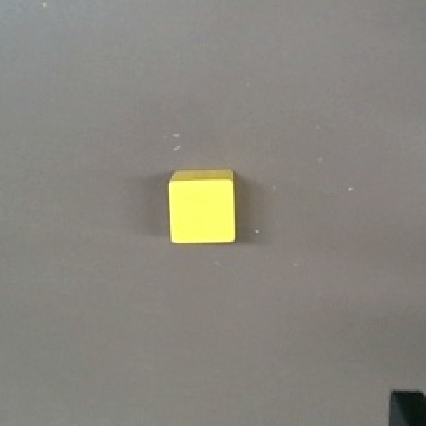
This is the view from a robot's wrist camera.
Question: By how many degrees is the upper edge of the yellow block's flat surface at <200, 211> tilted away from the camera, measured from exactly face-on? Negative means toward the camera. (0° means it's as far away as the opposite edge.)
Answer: -12

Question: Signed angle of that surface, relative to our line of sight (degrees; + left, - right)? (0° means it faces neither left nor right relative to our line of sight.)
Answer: 5

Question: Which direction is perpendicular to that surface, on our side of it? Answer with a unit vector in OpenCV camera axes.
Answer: x=-0.07, y=0.21, z=-0.98

